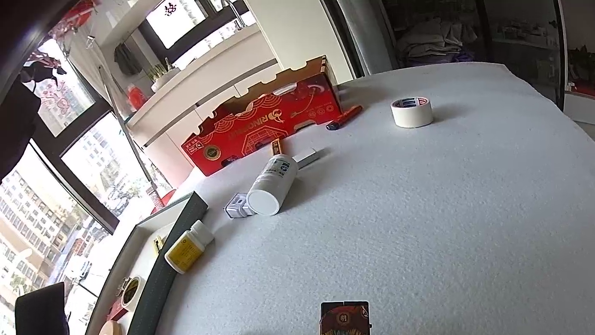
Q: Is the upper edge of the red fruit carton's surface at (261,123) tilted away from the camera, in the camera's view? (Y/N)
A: N
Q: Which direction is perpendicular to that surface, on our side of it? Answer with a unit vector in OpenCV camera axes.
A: (-0.05, 0.54, -0.84)
